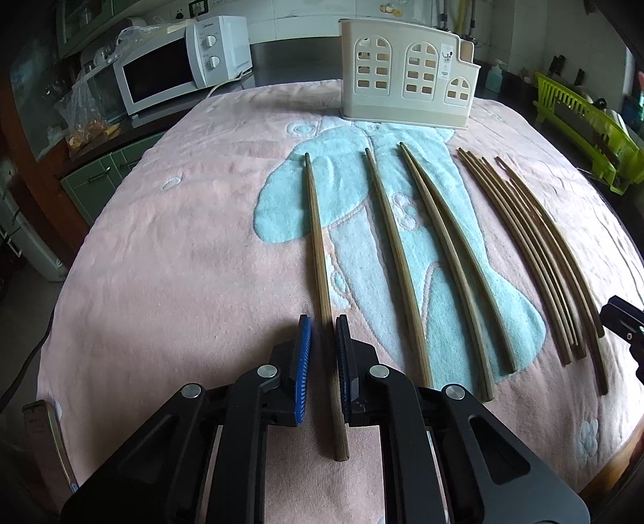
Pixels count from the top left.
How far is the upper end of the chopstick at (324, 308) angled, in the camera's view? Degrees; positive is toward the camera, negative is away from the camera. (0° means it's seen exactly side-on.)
-38

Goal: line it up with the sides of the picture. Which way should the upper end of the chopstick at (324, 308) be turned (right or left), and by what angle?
Turn it 7° right

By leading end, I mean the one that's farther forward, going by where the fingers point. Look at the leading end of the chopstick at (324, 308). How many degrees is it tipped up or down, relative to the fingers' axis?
39° up

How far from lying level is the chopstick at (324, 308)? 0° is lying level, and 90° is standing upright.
1°

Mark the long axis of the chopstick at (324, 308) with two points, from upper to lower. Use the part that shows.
(307, 152) and (343, 461)

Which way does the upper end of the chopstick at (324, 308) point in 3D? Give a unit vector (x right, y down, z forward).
x=-0.10, y=-0.81, z=0.57

